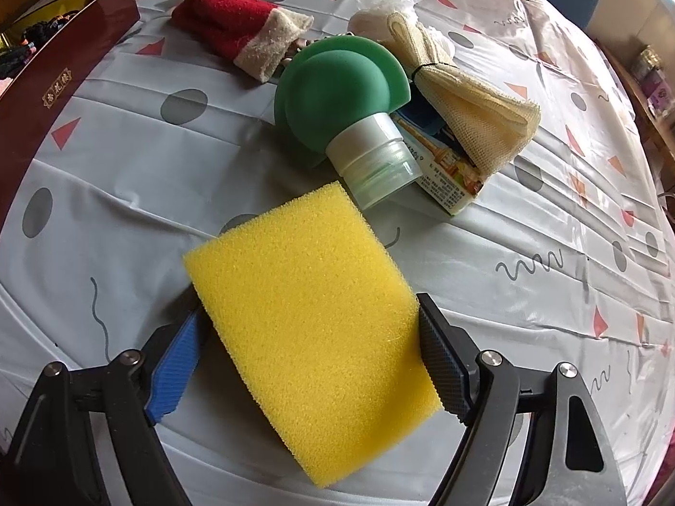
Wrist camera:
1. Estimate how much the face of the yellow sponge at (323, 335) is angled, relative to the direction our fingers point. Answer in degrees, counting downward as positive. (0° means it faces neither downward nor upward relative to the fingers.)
-38
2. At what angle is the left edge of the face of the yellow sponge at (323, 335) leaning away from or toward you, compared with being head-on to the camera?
Toward me by 8°.
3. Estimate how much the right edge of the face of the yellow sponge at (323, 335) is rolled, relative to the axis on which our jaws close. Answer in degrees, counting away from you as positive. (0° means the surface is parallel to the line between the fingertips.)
5
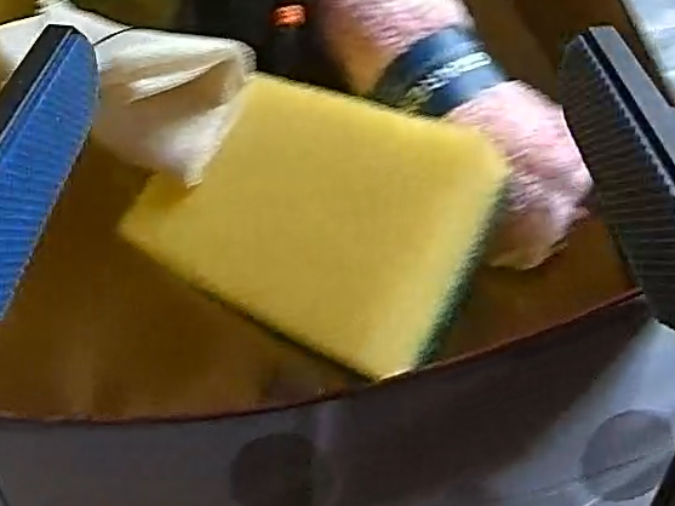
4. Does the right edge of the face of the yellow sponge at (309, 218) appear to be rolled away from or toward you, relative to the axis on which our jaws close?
Toward me.
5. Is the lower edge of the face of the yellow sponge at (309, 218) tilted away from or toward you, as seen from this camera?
Toward me.
